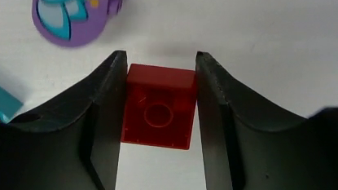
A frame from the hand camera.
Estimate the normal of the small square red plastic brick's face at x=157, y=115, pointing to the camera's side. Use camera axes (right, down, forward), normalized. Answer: x=-0.09, y=0.44, z=-0.89
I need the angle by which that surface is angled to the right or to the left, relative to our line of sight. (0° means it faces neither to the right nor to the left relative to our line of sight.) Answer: 8° left
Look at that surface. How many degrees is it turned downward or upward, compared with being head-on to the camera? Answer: 30° down
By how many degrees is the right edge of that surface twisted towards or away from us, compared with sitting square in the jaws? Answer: 5° towards
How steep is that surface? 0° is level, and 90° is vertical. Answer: 7°
